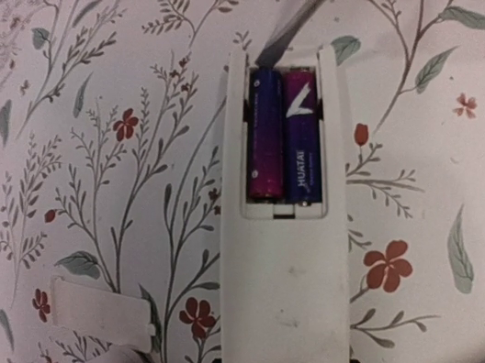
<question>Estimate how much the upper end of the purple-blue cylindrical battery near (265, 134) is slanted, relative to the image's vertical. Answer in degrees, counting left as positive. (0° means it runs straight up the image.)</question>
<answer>-1</answer>
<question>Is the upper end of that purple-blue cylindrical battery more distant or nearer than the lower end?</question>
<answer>more distant</answer>
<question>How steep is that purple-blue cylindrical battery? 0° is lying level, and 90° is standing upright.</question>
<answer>7°</answer>
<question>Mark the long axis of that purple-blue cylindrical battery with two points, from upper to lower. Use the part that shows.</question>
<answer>(267, 68) and (264, 200)</answer>
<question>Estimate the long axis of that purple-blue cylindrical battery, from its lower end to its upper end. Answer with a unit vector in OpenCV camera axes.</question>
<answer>(0.03, -0.96, 0.29)</answer>
